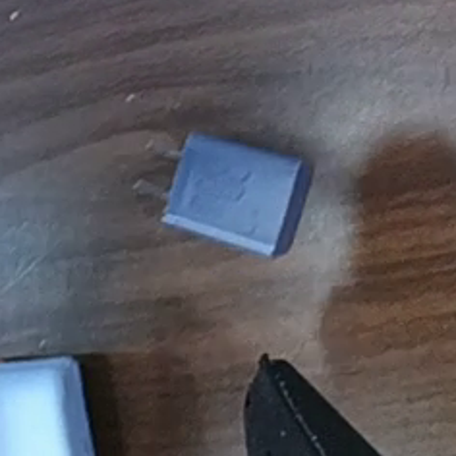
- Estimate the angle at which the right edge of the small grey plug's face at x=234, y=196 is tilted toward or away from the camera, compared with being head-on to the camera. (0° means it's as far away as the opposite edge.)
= 15 degrees toward the camera
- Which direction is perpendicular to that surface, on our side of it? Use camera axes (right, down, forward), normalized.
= [-0.26, 0.02, -0.97]
